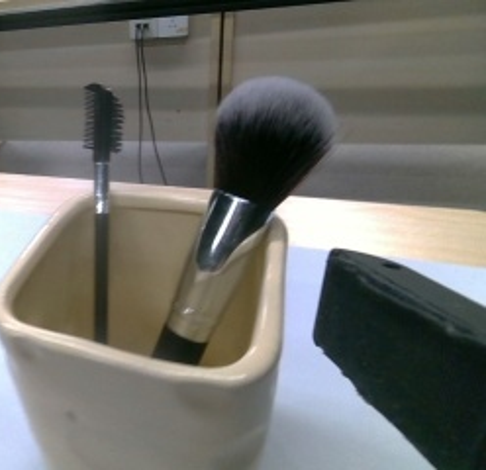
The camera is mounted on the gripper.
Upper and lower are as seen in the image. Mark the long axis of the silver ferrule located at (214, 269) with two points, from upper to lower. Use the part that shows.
(245, 200) and (184, 336)
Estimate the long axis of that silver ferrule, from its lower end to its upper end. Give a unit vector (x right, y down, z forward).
x=0.39, y=-0.91, z=-0.15
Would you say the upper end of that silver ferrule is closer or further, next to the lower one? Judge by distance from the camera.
Closer
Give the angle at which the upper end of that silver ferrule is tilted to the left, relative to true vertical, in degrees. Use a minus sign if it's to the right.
-21
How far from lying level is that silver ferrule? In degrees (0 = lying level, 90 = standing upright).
59°
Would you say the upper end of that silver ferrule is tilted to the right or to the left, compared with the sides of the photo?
To the right
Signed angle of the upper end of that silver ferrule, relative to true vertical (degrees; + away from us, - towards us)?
25
